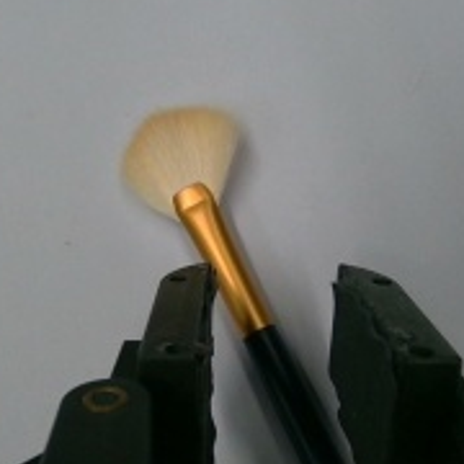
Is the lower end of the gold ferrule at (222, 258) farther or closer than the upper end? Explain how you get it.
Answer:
Ends: lower (259, 329); upper (185, 187)
Axis, upper to lower (right, down, forward): (0.46, 0.86, -0.20)
Result: closer
